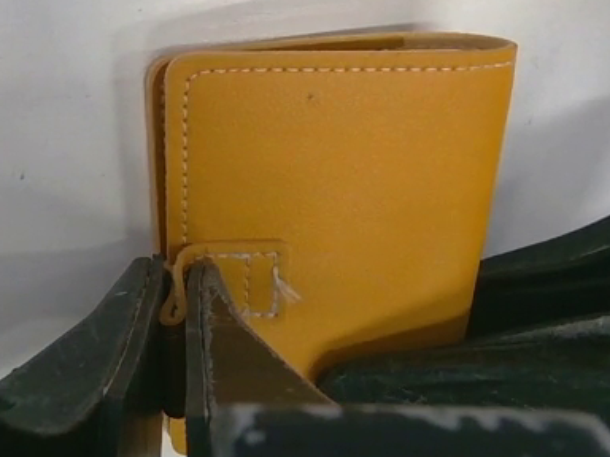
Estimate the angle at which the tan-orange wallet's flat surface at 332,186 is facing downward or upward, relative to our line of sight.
down by 25°
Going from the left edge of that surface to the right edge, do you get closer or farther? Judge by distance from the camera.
farther
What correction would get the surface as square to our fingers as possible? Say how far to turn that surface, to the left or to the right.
turn it left by 7°
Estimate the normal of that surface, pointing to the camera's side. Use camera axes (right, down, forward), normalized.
[0.22, 0.47, -0.86]
